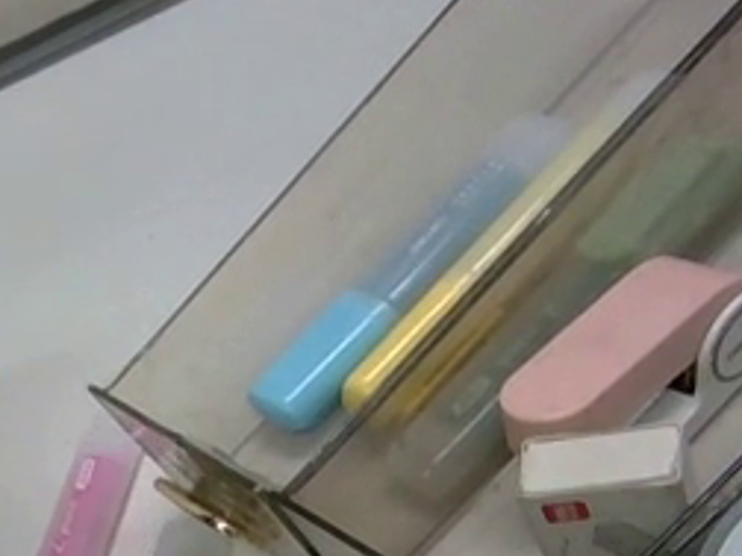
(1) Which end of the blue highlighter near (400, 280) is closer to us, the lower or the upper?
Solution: lower
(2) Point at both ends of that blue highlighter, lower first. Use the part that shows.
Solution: (266, 419) and (555, 119)
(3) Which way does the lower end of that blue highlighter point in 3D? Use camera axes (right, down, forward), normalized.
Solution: [-0.59, 0.65, -0.48]
